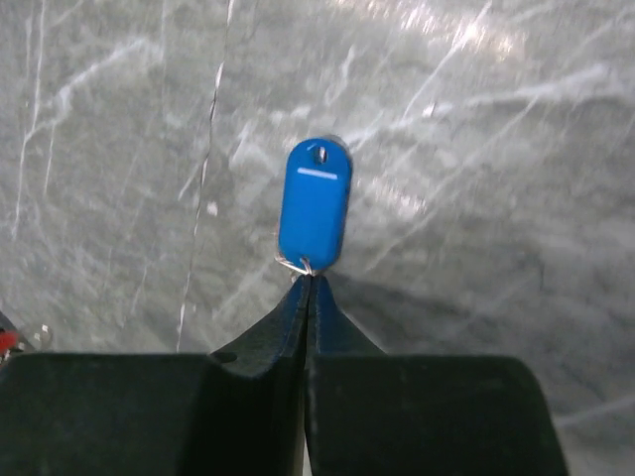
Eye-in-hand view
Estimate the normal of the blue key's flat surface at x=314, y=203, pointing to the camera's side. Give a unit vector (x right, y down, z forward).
x=-0.43, y=0.28, z=-0.86
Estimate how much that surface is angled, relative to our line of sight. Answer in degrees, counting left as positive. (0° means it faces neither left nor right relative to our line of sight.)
27
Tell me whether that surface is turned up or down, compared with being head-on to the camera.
down
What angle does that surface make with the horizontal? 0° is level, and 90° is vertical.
7°
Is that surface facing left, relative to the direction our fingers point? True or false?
true
